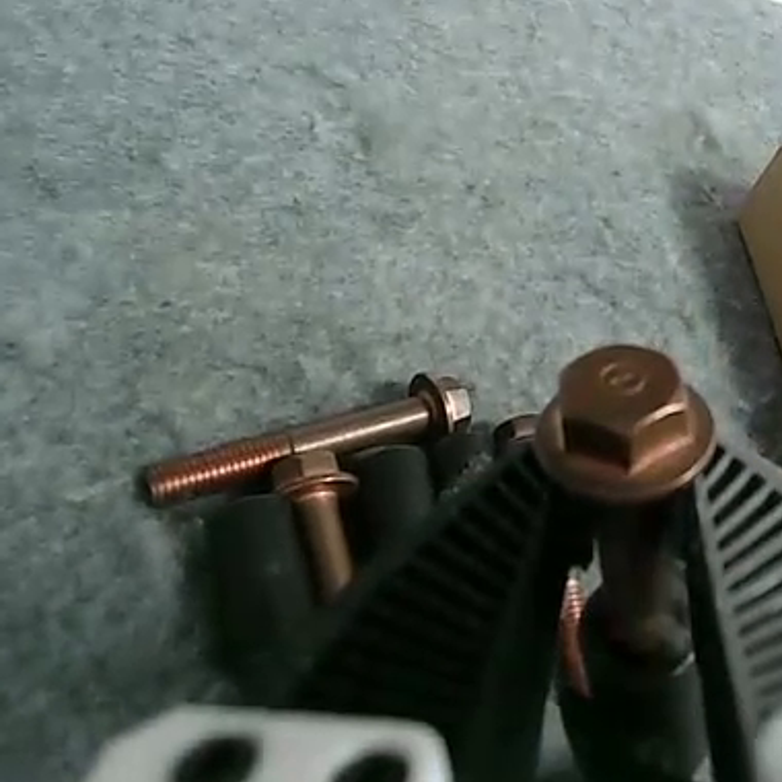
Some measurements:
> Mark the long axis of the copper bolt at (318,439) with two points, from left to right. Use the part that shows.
(145,486) and (470,397)
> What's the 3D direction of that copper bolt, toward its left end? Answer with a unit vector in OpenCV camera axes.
(-0.92, 0.23, -0.32)
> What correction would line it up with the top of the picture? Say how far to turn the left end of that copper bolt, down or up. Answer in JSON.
{"turn": "up", "degrees": 15}
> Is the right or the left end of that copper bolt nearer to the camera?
The left end.
